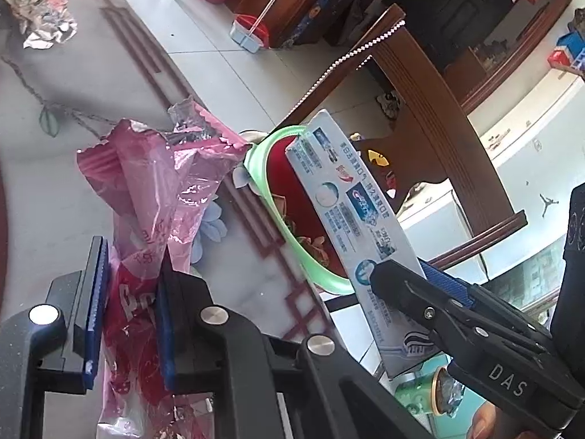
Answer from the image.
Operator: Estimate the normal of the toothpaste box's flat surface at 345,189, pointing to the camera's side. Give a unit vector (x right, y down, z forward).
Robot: (-0.26, -0.11, -0.96)
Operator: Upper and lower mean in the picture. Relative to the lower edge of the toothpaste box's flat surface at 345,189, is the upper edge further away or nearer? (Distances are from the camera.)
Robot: further away
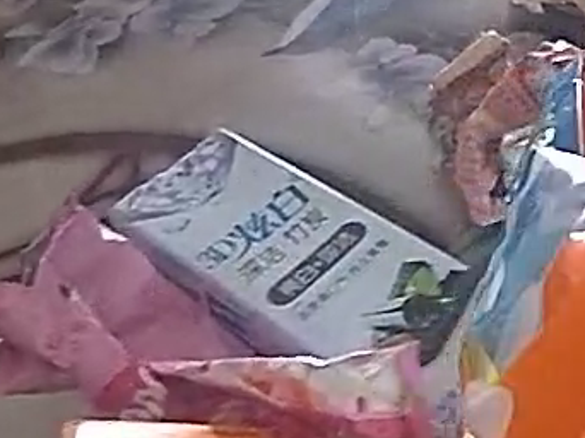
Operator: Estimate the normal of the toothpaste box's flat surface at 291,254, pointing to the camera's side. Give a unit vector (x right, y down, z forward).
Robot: (-0.18, -0.74, -0.65)
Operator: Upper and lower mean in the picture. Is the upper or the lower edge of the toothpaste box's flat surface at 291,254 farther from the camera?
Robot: upper
